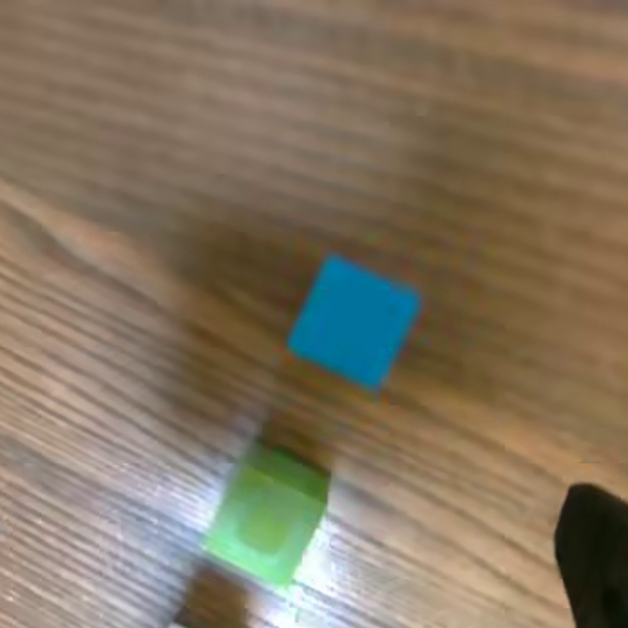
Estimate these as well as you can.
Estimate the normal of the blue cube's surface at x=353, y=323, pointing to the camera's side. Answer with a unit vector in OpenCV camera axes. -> [-0.06, -0.10, -0.99]
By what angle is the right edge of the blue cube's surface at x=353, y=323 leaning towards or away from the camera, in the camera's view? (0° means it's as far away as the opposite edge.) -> 0°
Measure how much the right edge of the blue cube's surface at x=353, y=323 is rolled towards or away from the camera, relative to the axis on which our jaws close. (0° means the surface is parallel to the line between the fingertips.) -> 7° towards
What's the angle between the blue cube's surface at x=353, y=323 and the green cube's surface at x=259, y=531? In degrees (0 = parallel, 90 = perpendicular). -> 7°
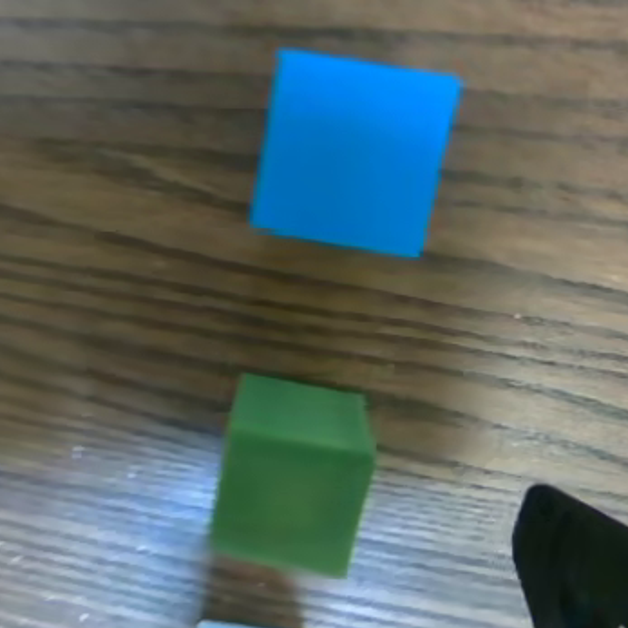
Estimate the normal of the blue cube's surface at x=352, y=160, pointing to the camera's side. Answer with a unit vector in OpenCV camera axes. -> [0.01, 0.18, -0.98]
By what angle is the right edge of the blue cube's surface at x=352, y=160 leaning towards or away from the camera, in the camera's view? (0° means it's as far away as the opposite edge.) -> 4° away
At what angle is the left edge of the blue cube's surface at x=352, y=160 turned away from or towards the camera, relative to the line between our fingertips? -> 7° away
